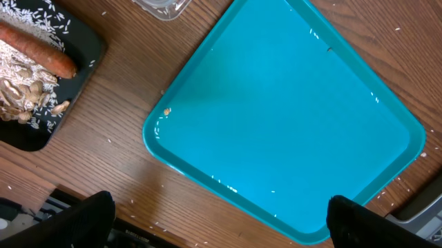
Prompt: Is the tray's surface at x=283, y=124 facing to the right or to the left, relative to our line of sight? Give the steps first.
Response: Normal (right, down, forward): (0.11, 0.34, -0.93)
Result: right

